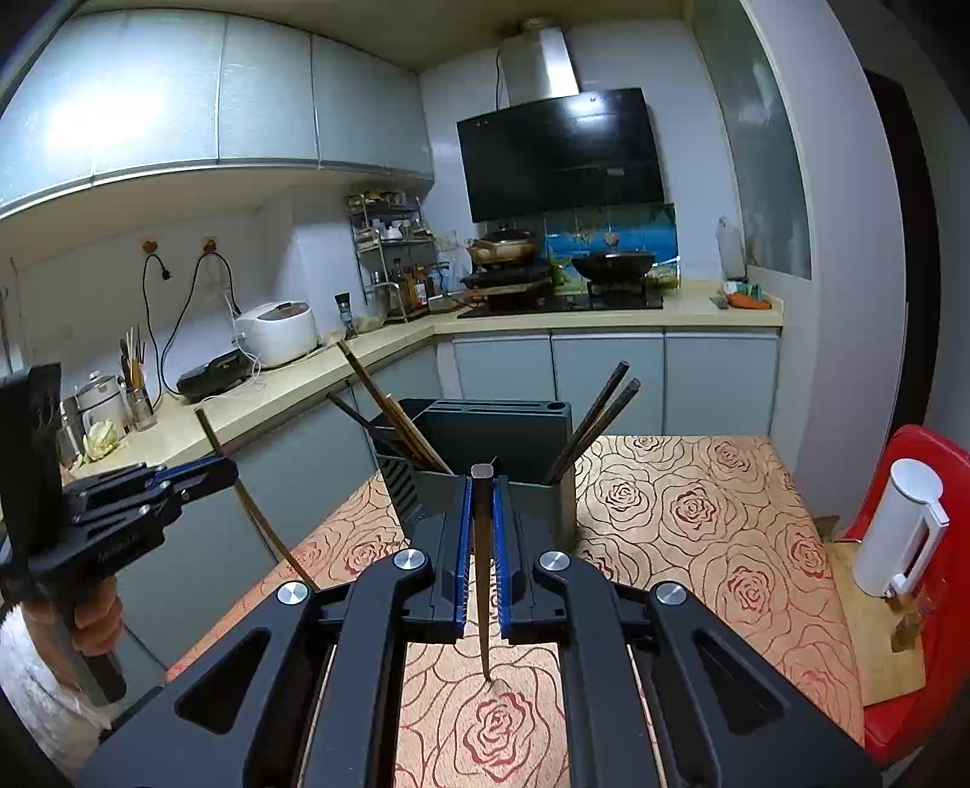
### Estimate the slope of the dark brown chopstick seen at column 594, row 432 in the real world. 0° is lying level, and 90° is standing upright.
53°

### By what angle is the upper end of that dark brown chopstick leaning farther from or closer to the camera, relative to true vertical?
24° closer

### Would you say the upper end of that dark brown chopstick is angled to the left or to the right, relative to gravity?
right

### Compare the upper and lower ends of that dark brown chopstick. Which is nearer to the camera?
upper

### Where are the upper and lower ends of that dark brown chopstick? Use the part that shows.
column 638, row 380 and column 549, row 484

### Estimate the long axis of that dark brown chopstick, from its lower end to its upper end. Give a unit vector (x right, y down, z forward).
x=0.28, y=-0.63, z=-0.72

